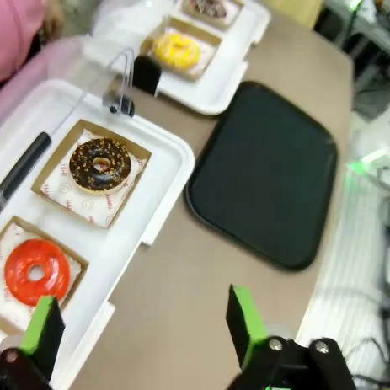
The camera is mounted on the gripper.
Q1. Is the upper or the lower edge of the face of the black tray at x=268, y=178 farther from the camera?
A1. The upper edge.

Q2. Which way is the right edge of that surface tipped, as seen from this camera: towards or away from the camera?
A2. Away from the camera.

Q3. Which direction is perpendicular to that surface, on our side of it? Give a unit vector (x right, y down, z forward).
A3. [0.29, -0.35, -0.89]

